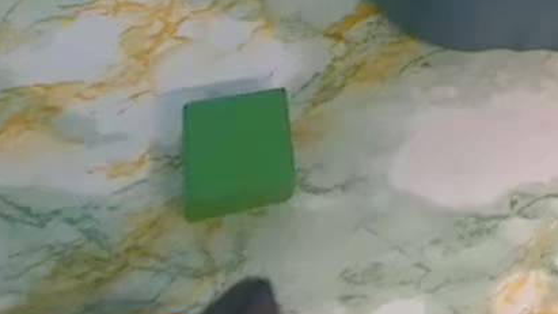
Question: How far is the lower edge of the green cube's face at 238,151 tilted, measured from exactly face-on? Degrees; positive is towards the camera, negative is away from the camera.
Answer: 20

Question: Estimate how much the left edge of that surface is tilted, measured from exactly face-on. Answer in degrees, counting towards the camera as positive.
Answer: 3

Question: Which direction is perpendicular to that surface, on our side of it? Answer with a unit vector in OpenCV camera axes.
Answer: x=0.08, y=-0.33, z=-0.94

